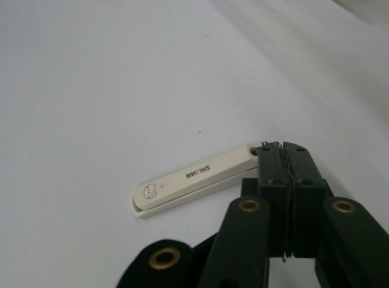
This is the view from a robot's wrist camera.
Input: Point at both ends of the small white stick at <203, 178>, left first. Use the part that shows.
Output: <131, 206> and <266, 153>
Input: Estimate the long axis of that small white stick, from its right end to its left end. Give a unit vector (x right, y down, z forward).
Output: (-0.92, 0.36, 0.14)
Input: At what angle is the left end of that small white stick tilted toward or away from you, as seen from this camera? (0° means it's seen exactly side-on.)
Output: 10° away from me
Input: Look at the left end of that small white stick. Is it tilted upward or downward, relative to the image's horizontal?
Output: downward
